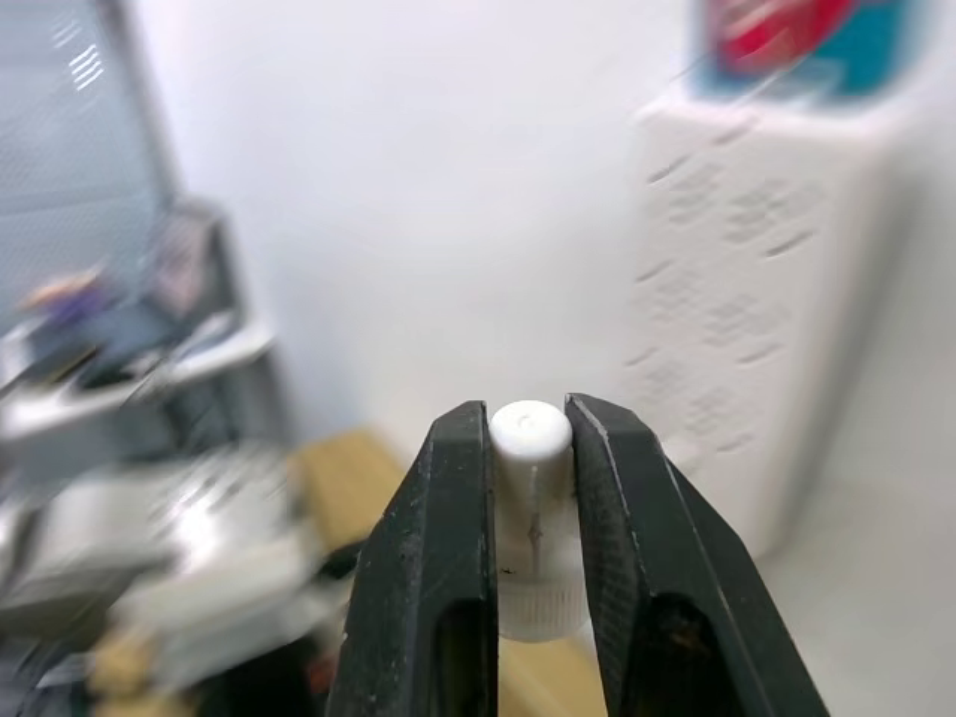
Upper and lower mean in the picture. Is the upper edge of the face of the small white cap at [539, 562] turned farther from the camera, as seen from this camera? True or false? false
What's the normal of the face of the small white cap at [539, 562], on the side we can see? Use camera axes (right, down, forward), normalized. [0.06, 0.35, -0.93]
